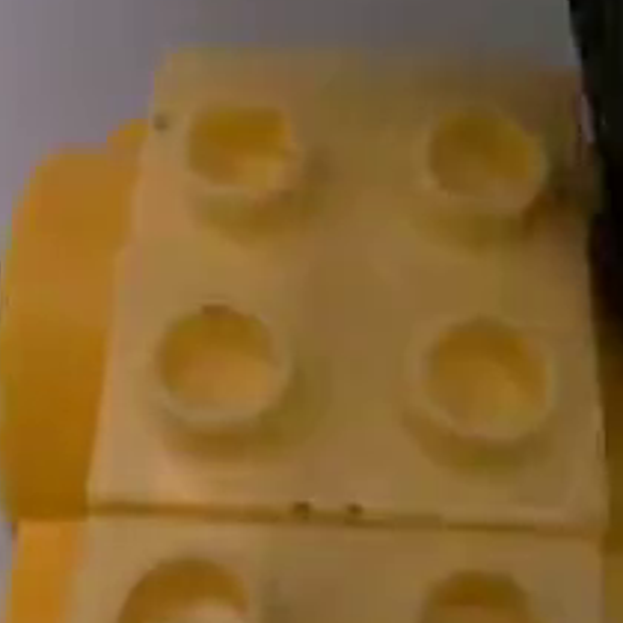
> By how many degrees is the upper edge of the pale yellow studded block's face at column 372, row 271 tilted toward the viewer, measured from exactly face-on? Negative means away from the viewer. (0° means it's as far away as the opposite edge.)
-32
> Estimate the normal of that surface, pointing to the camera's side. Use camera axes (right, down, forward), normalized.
[-0.03, -0.51, -0.86]
